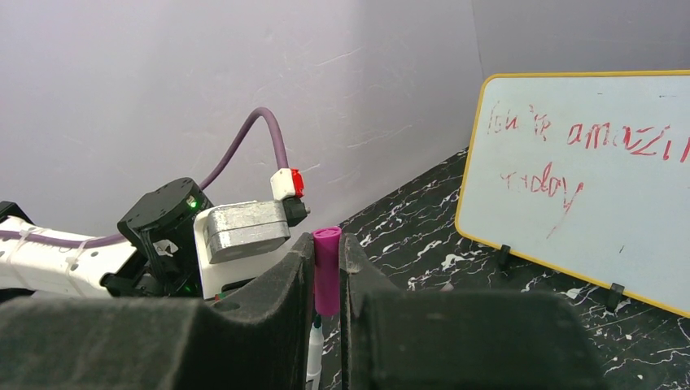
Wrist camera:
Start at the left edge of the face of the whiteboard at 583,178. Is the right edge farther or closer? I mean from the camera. closer
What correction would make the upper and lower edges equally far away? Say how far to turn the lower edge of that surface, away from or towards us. 0°
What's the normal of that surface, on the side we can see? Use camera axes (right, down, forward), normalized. (-0.76, 0.03, -0.65)
